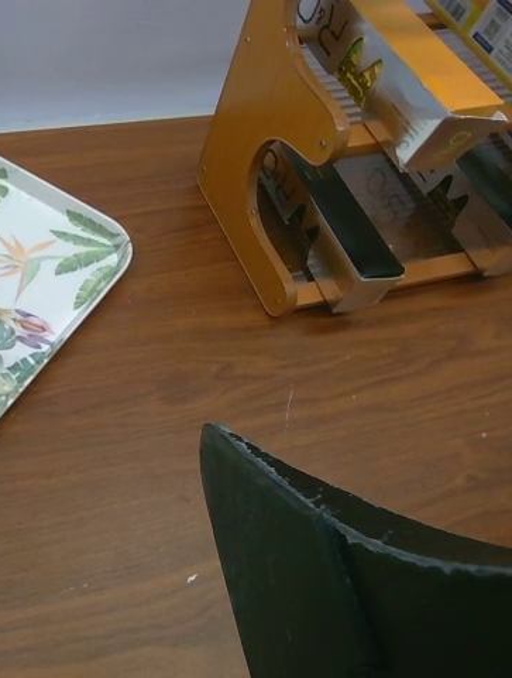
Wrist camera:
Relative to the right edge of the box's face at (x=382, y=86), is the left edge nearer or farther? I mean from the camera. farther
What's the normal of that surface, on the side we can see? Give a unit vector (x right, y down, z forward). [-0.86, 0.18, -0.47]
